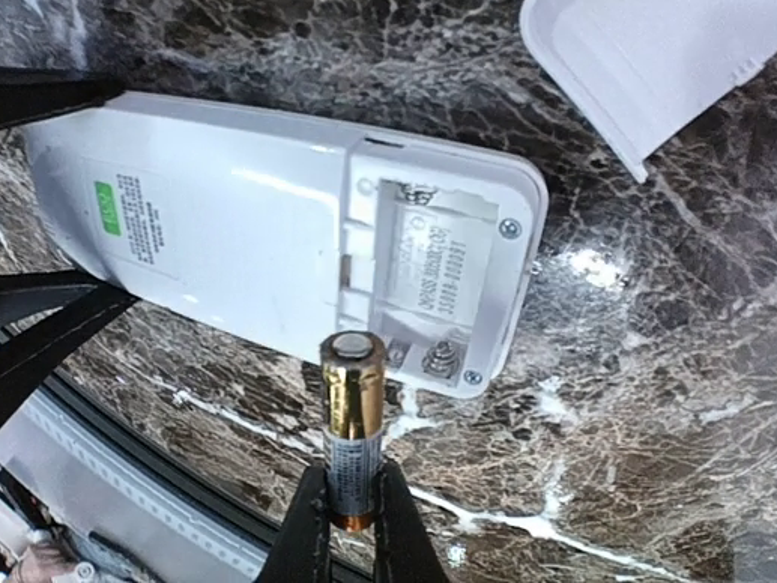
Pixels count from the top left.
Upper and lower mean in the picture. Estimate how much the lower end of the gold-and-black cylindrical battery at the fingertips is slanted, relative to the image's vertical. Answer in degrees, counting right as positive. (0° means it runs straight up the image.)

-3

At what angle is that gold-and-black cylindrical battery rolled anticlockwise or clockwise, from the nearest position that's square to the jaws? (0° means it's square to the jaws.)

Clockwise by 2 deg.

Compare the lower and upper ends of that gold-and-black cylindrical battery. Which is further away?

The lower end.

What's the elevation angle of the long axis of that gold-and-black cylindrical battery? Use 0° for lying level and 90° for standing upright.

15 deg.

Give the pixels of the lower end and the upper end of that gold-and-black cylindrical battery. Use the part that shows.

(349, 531) and (358, 332)

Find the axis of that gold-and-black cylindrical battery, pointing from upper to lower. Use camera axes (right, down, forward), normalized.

(-0.05, 0.92, 0.40)

